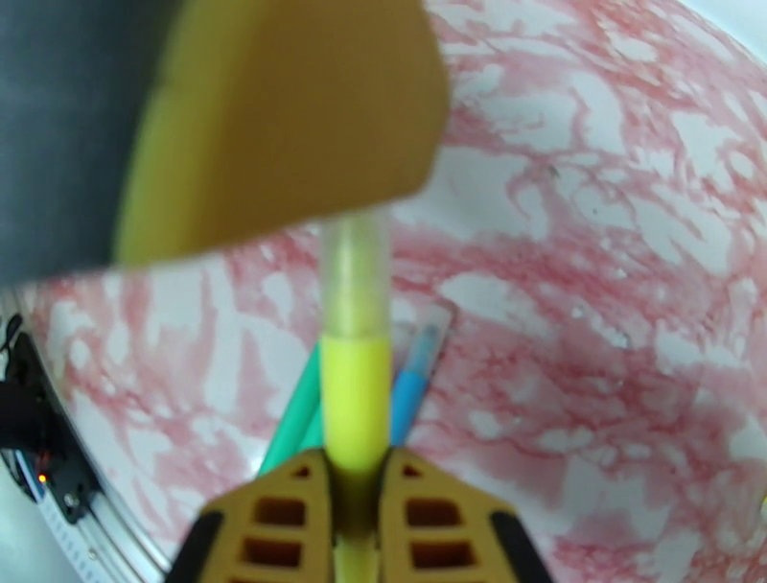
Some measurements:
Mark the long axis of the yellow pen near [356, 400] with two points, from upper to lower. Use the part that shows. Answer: [356, 209] and [356, 582]
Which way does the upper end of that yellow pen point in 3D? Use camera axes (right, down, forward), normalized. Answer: (0.00, -1.00, -0.05)
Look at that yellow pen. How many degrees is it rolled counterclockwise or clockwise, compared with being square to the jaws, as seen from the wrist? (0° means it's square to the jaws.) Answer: 1° CW.
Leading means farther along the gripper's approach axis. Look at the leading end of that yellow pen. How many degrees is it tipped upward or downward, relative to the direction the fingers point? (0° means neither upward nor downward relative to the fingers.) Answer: 64° up.
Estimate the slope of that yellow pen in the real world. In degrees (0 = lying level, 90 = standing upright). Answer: 20°.
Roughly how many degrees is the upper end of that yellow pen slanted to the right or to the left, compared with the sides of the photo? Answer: 0°.
